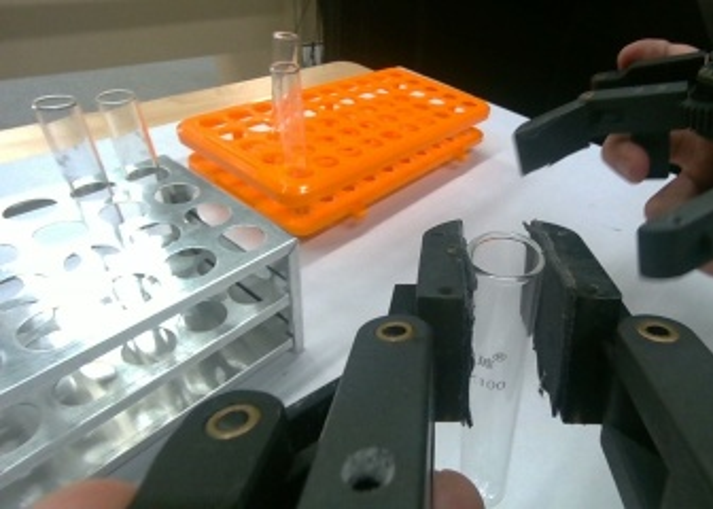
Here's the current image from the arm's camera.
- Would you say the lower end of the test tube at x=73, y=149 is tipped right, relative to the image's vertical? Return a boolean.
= True
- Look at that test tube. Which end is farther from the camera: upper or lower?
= Lower
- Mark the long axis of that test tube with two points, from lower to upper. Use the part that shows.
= x=94, y=198 and x=50, y=95
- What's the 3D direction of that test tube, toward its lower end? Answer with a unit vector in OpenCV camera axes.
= x=-0.02, y=0.75, z=0.67
